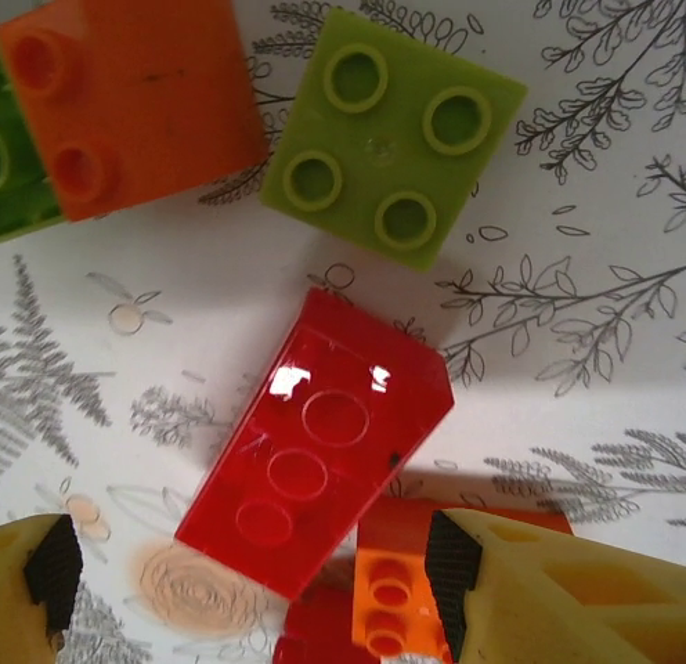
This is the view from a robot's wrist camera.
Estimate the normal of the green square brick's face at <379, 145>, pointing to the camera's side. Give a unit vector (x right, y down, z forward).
(-0.07, 0.39, -0.92)
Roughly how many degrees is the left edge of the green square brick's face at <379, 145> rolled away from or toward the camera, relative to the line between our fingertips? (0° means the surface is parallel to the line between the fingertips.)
Away by 14°
